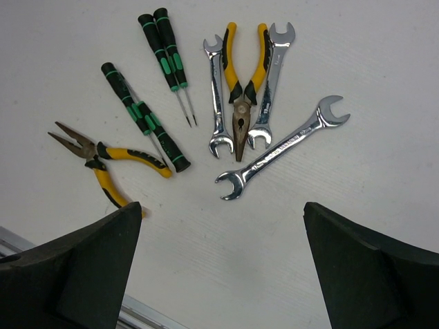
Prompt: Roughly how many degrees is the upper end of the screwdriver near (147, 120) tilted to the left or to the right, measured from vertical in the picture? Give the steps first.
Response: Ends: upper (101, 65); lower (187, 167)
Result: 40 degrees to the left.

